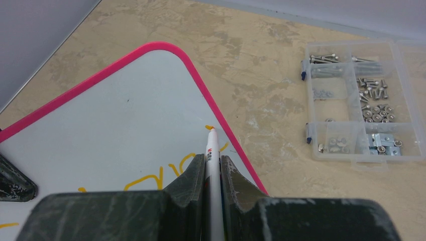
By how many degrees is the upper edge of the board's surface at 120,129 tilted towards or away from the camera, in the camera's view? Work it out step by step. Normal (right, down, forward): (0.28, 0.31, -0.91)
Result: towards the camera by 20 deg
